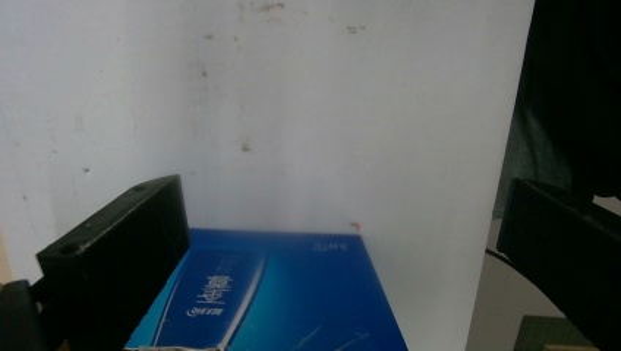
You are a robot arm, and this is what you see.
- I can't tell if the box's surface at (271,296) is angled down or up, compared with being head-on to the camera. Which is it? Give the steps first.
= Normal (right, down, forward): [0.04, -0.96, -0.26]
Result: Up.
